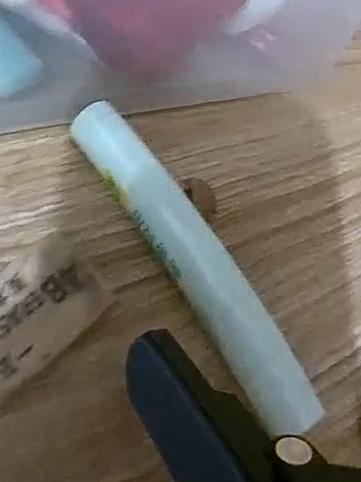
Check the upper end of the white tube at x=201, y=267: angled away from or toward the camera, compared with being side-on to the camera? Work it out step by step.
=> Ends: upper x=84, y=109; lower x=302, y=433
Axis, lower to upper (right, down, forward): [-0.58, -0.79, 0.20]
Result: Away
